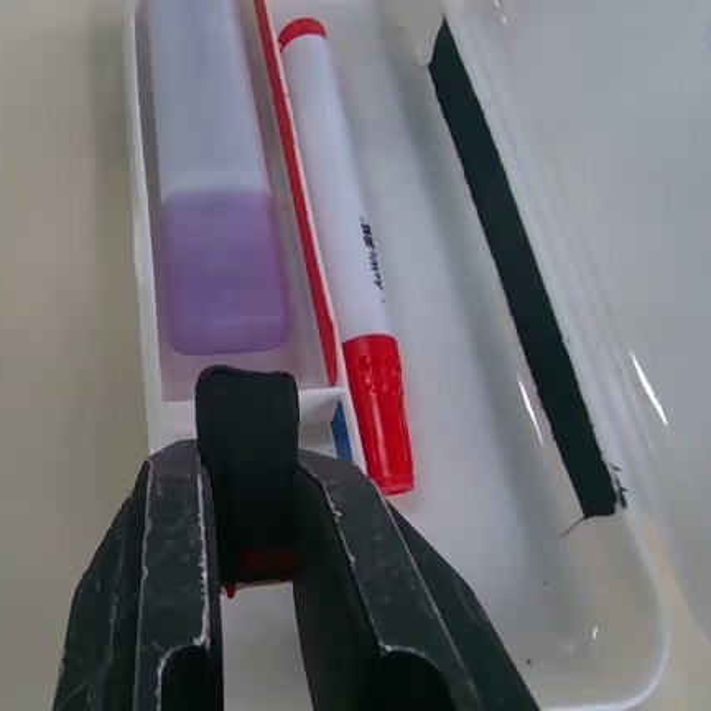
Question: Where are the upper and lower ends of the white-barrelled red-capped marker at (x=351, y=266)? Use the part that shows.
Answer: (x=295, y=19) and (x=402, y=492)

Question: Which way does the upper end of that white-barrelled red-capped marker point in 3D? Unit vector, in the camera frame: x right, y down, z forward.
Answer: [-0.19, -0.88, 0.43]

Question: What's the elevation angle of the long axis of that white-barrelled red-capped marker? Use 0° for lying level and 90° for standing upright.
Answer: 1 degree

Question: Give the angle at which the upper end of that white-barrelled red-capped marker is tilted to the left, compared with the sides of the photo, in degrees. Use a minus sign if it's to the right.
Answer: 13

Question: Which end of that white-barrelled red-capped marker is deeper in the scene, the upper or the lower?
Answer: upper

